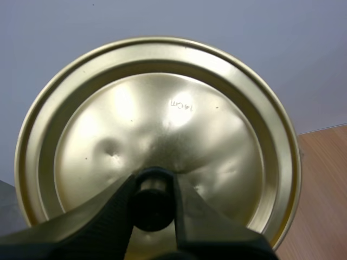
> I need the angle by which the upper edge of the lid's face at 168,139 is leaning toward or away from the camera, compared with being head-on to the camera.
Toward by 3°
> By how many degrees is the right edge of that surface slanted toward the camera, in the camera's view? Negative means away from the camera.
2
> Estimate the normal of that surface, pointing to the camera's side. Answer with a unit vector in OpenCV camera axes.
(-0.01, 0.01, -1.00)
